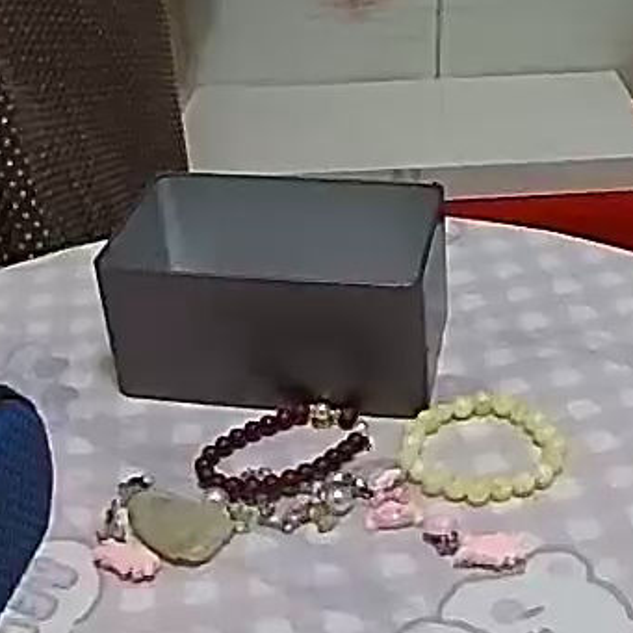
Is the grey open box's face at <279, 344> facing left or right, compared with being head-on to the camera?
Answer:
Left.
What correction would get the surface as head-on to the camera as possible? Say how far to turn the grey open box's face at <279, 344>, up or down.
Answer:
Turn it 34° up.
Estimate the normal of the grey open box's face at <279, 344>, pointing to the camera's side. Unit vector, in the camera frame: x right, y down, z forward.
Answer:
x=-0.20, y=0.52, z=-0.83
